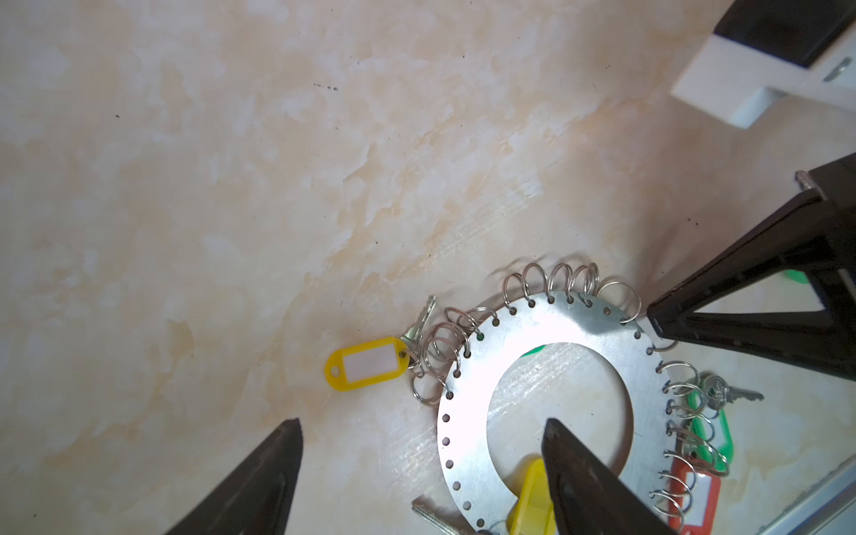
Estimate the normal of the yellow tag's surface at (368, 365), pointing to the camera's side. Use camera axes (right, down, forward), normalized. x=0.06, y=-0.02, z=-1.00
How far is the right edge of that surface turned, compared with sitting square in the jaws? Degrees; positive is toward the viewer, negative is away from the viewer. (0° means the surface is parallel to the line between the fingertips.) -1
